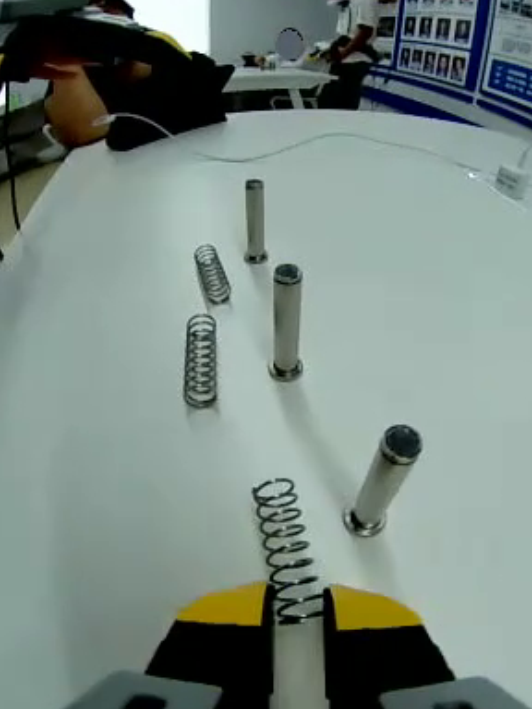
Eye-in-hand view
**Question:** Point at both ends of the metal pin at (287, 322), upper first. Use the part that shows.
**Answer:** (289, 264) and (285, 381)

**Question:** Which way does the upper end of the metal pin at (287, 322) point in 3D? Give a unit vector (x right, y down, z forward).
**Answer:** [-0.02, -0.69, -0.72]

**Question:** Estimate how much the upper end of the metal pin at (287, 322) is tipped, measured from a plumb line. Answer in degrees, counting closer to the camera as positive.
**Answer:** 1

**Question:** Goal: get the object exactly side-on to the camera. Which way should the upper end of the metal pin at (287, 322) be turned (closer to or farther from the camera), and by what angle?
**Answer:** Turn it 43 degrees farther from the camera

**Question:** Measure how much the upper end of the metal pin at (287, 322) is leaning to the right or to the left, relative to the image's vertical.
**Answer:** 2 degrees to the right

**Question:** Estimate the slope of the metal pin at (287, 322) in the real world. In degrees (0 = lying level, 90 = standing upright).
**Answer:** 89 degrees

